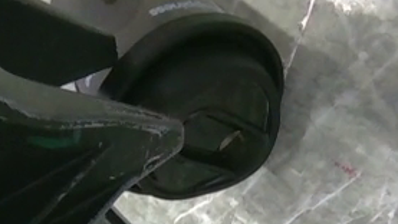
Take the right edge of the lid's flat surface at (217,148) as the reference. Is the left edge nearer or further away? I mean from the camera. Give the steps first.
Normal (right, down, forward): (0.36, 0.53, -0.77)
Result: nearer
